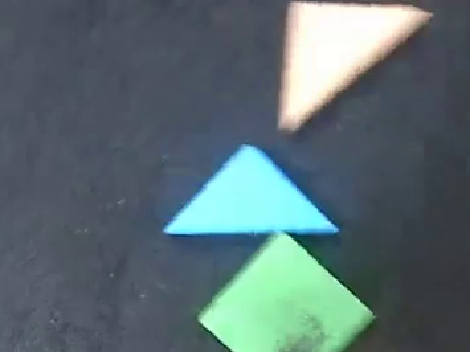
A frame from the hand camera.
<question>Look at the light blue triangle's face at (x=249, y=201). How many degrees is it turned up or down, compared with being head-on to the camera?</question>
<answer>1° up</answer>
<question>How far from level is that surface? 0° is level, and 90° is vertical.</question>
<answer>2°</answer>
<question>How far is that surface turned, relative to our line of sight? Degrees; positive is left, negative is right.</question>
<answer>-2</answer>
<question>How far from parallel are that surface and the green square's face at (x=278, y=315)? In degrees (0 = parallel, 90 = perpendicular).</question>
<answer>3°</answer>
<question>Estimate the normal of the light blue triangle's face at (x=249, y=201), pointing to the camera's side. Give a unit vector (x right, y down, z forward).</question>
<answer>[0.01, -0.06, -1.00]</answer>
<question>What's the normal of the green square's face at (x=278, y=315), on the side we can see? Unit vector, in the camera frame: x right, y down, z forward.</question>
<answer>[-0.02, -0.02, -1.00]</answer>
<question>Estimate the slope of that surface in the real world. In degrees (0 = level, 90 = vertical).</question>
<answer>5°</answer>
